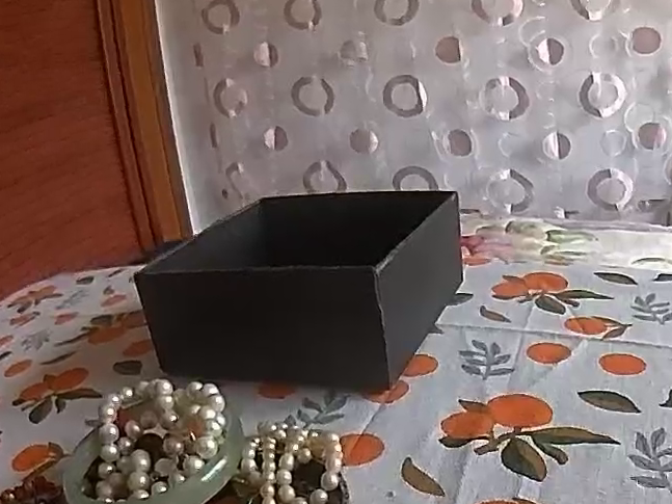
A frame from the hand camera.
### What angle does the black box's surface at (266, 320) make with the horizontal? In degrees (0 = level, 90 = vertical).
89°

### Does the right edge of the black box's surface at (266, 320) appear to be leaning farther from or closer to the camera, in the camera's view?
closer to the camera

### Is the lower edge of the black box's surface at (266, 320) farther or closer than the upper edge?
farther

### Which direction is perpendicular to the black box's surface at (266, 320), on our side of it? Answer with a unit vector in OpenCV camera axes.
(-0.40, 0.35, -0.85)

